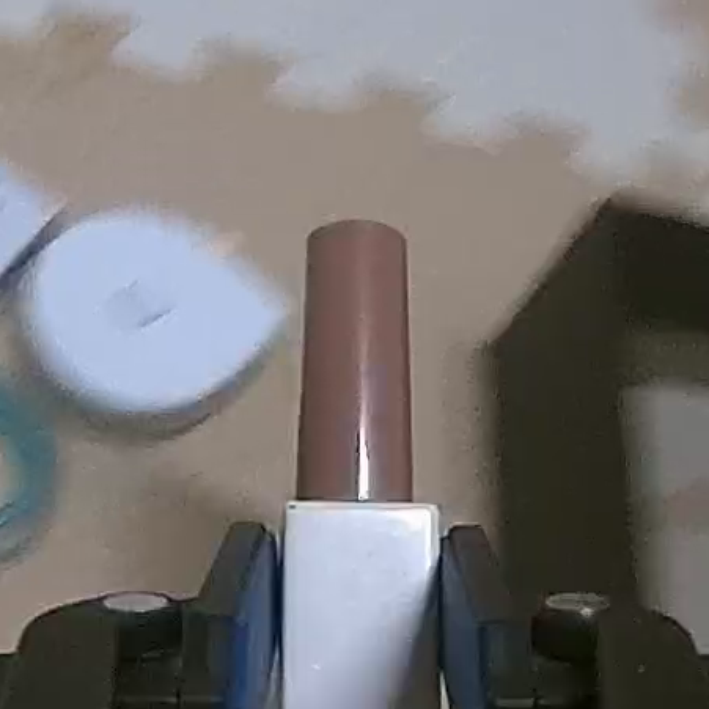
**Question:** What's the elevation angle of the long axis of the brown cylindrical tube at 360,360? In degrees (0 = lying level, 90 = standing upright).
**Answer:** 3 deg

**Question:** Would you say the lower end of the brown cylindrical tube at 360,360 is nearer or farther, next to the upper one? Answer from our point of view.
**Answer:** nearer

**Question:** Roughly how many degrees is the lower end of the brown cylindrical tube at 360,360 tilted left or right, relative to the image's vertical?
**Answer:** 1 deg left

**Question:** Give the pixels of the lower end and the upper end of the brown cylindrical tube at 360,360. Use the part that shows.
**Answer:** 357,500 and 363,220

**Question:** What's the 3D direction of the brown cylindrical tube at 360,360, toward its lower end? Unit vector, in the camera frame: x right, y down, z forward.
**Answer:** x=-0.02, y=0.84, z=-0.54

